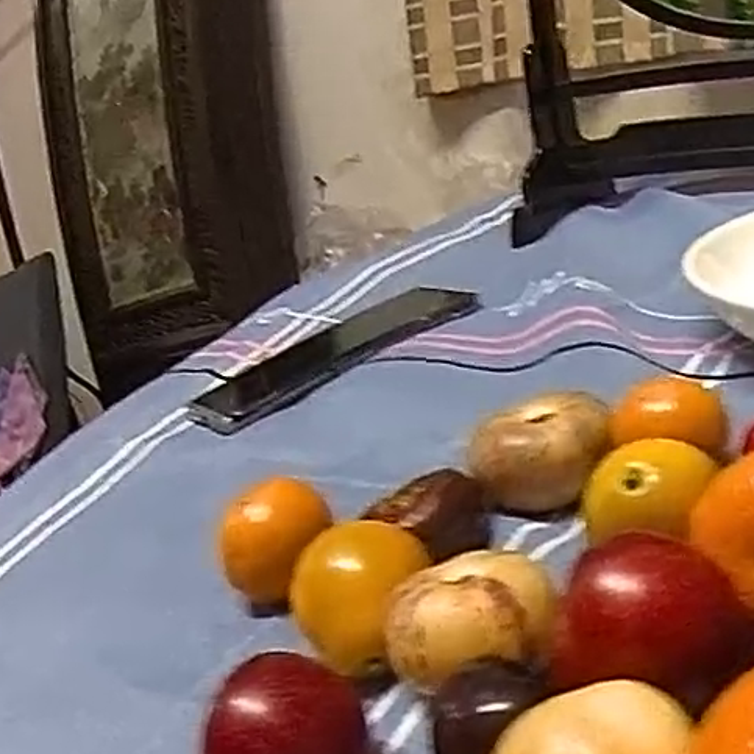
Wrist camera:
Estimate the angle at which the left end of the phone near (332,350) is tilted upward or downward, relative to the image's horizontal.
down by 27°

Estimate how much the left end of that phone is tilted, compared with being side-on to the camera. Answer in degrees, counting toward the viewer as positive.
19

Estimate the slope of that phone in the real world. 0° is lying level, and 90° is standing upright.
4°

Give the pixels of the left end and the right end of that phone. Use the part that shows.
(196,424) and (472,286)

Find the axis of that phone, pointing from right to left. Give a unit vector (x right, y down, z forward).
[-0.85, 0.39, -0.35]

